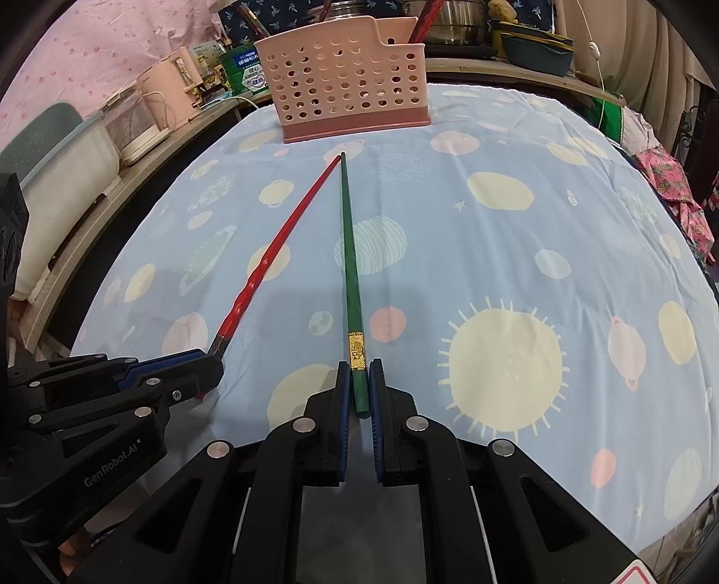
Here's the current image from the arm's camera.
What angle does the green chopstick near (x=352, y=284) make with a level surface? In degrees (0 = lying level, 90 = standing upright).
1 degree.
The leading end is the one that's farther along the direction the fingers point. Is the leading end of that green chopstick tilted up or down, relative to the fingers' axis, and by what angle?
40 degrees up.
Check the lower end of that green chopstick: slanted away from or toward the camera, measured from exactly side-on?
Toward the camera.
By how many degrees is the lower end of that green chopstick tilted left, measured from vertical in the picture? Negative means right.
-4
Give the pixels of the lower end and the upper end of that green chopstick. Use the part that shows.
(x=362, y=417) and (x=343, y=152)
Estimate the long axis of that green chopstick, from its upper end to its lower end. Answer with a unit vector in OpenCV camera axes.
x=0.07, y=0.79, z=-0.61
